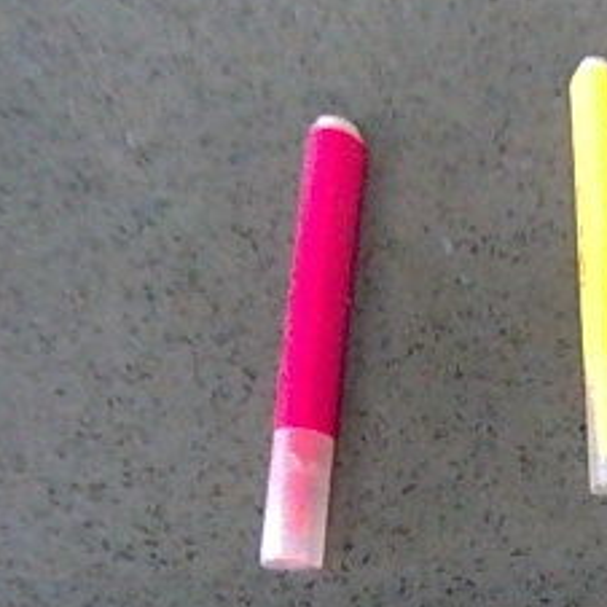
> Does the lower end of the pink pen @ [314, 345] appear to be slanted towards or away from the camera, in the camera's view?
towards
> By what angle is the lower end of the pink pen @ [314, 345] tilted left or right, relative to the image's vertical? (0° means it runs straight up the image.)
6° left
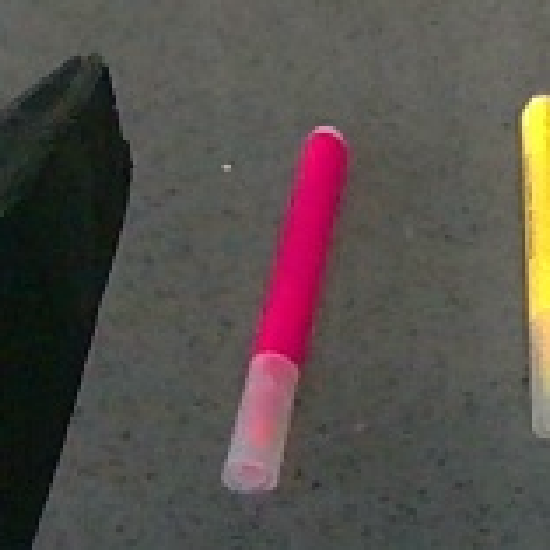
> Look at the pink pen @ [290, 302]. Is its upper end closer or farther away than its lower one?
farther away
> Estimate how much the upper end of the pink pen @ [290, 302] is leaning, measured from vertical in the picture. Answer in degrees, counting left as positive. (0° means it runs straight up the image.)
-13
